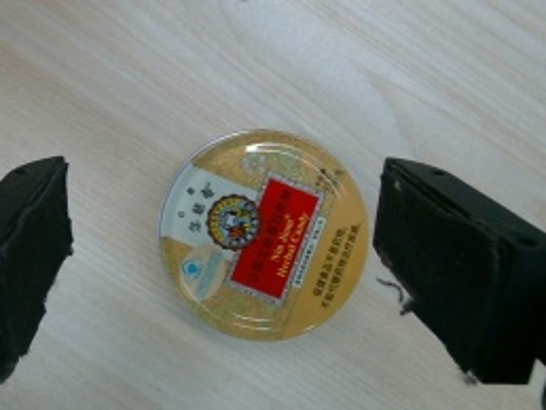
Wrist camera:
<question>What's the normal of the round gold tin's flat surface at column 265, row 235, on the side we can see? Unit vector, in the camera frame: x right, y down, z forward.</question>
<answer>[0.23, 0.06, -0.97]</answer>
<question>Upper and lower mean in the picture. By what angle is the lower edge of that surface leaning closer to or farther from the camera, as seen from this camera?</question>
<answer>Farther by 7 deg</answer>
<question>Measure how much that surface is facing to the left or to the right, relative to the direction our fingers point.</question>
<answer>Right by 2 deg</answer>
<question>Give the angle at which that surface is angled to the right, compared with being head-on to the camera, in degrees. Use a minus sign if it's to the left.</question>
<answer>13</answer>
